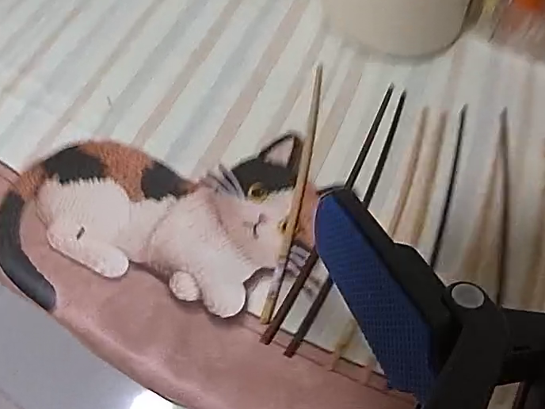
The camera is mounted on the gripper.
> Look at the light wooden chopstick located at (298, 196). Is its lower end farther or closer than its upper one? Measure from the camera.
closer
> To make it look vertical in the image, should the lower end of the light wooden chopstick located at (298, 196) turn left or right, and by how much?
turn it right by 12°
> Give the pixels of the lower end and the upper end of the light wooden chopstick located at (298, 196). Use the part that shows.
(264, 324) and (321, 65)
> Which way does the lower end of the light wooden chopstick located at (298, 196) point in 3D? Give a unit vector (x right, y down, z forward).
x=-0.21, y=0.91, z=-0.36
